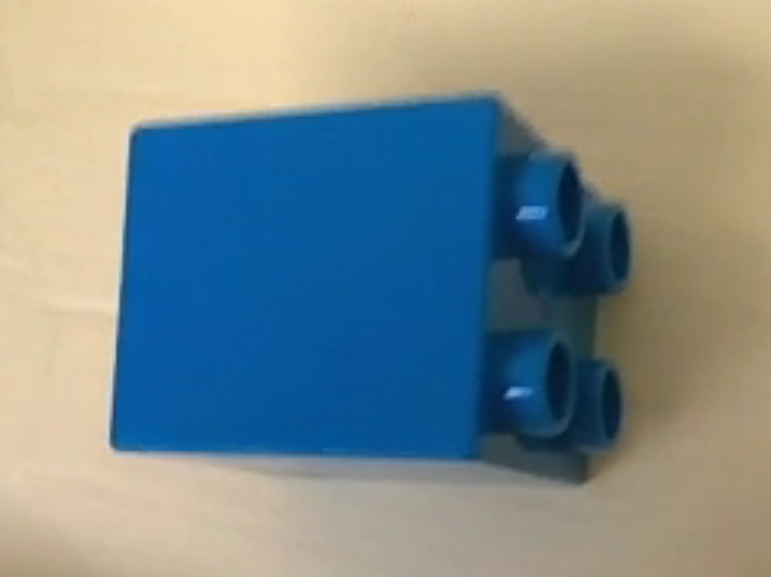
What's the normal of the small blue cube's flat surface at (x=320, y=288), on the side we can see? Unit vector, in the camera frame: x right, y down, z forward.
[-0.45, -0.22, -0.86]

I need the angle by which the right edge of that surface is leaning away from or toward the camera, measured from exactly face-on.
31° toward

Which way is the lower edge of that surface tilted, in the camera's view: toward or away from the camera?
toward

